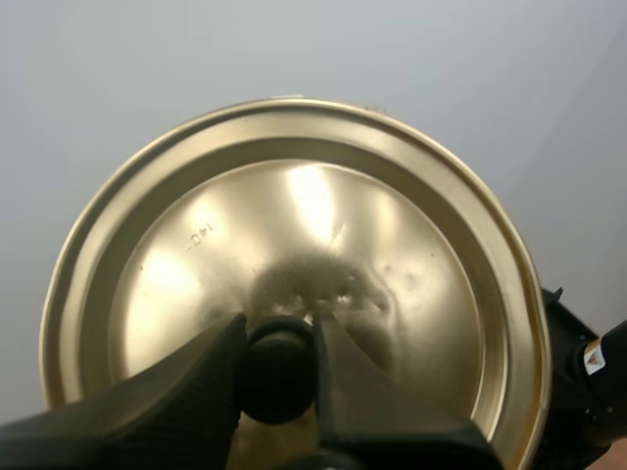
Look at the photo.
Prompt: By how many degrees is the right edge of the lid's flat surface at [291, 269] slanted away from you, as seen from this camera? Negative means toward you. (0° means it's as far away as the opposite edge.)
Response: -6

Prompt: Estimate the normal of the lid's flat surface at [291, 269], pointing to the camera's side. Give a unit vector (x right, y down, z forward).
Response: [-0.05, 0.02, -1.00]

